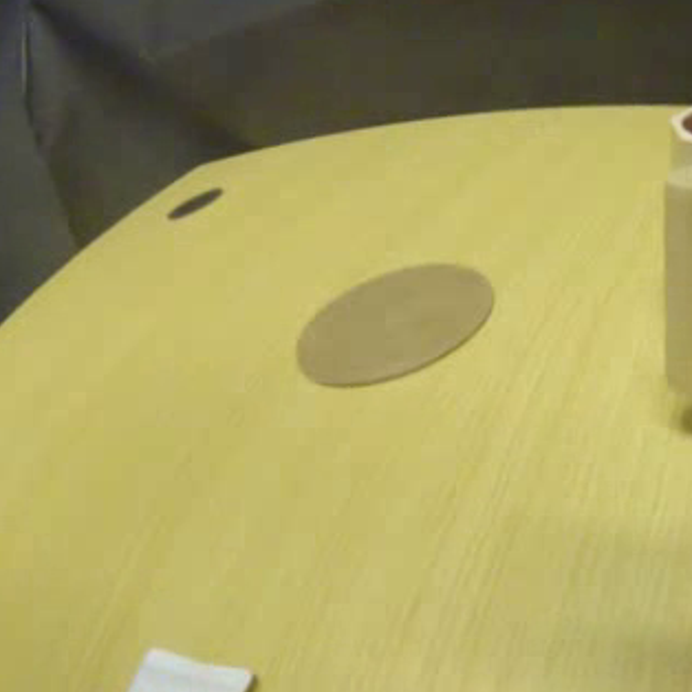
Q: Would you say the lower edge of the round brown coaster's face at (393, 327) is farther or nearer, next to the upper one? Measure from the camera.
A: Nearer
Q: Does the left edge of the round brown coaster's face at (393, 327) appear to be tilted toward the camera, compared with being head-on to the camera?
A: No
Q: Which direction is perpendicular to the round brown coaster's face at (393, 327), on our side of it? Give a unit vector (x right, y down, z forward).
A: x=-0.35, y=-0.78, z=-0.52
